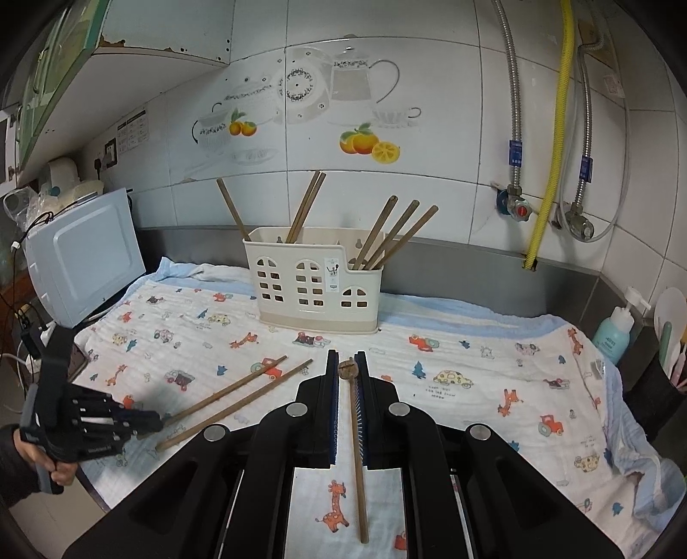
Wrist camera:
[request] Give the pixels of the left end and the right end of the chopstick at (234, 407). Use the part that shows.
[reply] (156, 450) and (312, 360)
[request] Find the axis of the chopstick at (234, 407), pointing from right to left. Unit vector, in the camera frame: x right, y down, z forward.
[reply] x=-0.73, y=0.36, z=-0.59
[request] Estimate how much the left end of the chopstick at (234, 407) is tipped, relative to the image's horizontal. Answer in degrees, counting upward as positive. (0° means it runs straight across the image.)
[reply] -30
